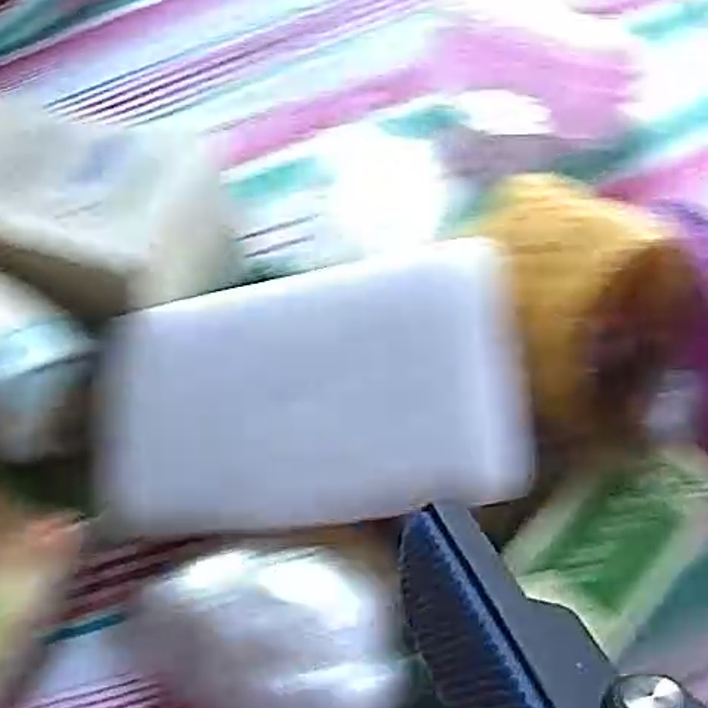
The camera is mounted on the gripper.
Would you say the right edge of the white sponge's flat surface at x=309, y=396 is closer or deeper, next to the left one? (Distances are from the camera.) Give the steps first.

Normal (right, down, forward): (-0.33, -0.26, -0.91)
Result: Closer

